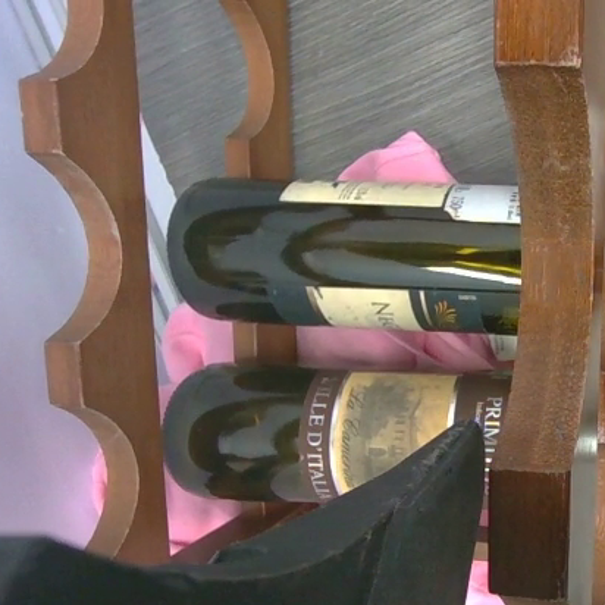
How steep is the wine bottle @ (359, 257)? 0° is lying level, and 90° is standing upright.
1°
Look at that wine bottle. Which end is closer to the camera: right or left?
right
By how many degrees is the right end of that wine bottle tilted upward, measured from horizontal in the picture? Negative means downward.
-2
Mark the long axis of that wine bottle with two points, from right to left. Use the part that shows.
(521, 264) and (168, 249)
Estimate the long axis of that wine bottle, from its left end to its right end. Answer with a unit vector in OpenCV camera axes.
(0.86, 0.03, -0.51)
